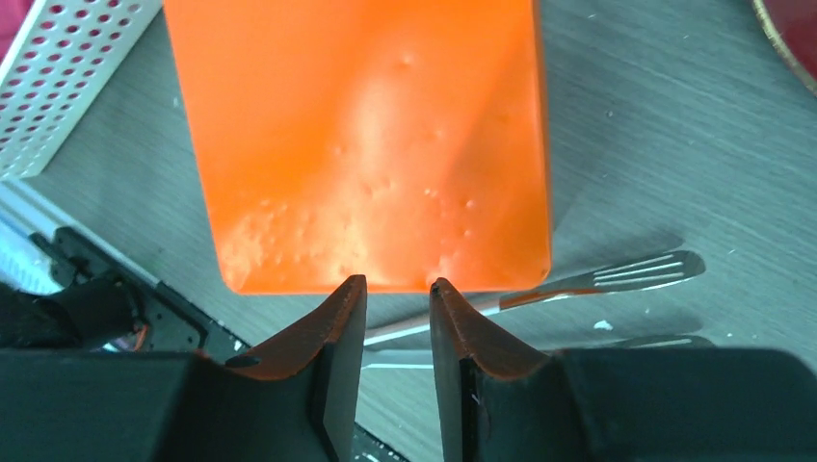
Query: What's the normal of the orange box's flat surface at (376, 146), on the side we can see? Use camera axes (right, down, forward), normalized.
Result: [-0.32, 0.21, -0.92]
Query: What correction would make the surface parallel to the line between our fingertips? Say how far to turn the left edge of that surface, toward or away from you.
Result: Turn it 19° toward me
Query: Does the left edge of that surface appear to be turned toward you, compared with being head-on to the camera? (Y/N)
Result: N
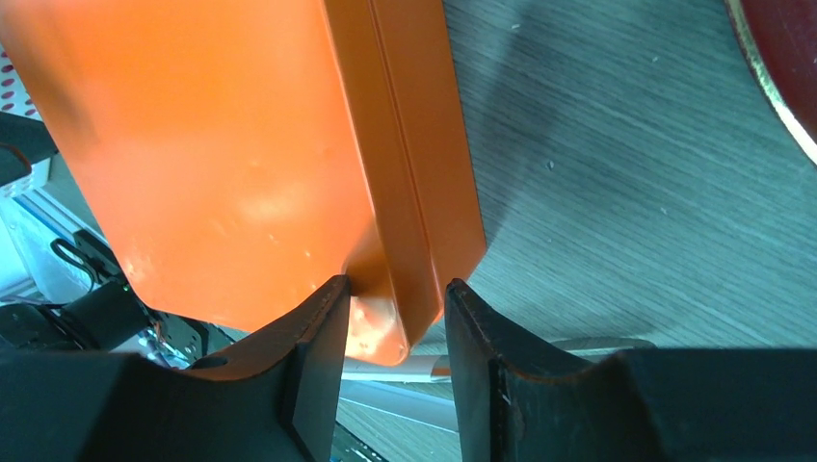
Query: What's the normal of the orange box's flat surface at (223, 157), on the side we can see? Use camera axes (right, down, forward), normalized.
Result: [-0.48, 0.43, -0.76]
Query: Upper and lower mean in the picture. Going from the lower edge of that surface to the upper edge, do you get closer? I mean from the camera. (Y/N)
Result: Y
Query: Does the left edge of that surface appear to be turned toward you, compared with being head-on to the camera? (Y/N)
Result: N
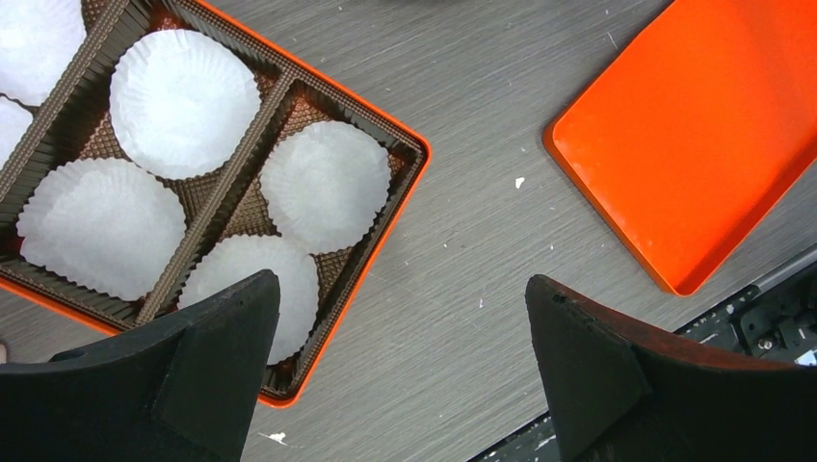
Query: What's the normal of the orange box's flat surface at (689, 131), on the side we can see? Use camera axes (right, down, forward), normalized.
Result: [0.20, 0.03, -0.98]
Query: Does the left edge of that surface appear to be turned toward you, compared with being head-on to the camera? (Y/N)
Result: Y
